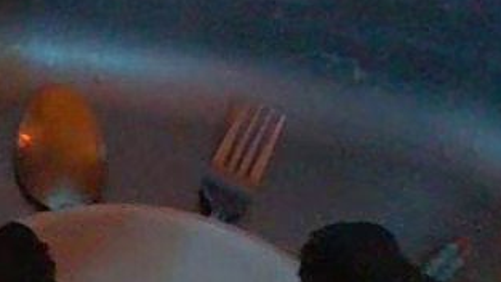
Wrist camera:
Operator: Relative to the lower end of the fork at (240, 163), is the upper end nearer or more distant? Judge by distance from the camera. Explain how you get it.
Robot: Ends: upper (264, 105); lower (215, 219)
Axis, lower to upper (right, down, forward): x=0.33, y=-0.79, z=0.51
Result: more distant
